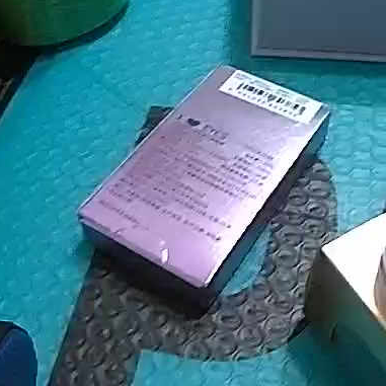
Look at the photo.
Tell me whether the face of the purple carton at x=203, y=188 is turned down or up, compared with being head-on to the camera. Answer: up
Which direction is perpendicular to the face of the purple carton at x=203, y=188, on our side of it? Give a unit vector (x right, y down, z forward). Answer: x=-0.02, y=-0.62, z=-0.79
